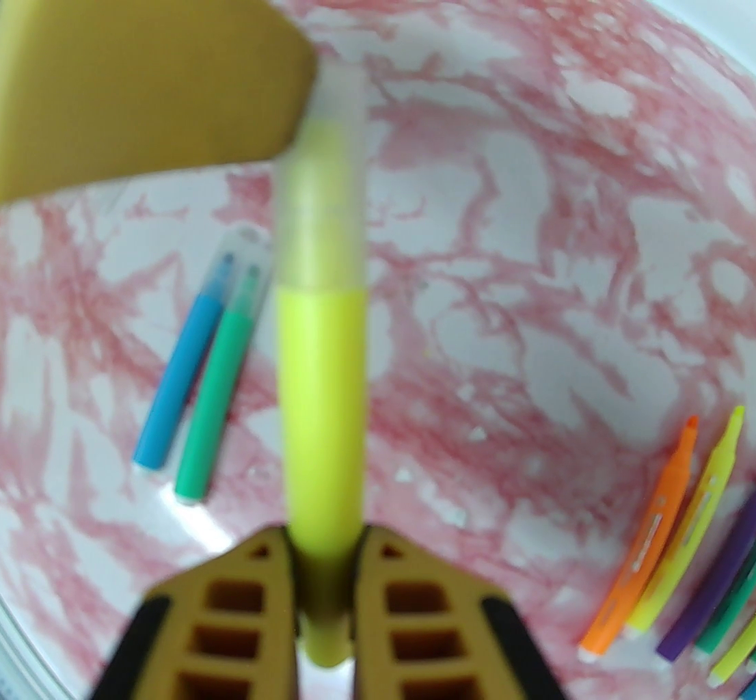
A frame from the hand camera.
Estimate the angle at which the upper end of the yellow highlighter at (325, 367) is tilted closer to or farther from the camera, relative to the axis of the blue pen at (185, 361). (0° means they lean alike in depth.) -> closer by 22°
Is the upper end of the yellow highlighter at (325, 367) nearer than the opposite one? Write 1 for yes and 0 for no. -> 1
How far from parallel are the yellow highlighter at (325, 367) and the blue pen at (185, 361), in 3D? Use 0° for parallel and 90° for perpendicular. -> 29°
